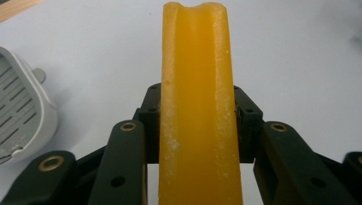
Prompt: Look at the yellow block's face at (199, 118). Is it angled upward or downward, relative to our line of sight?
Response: Up

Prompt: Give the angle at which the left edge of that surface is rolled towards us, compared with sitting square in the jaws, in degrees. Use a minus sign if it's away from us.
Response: 1

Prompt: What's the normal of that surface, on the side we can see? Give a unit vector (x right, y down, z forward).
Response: [0.02, -0.30, -0.95]

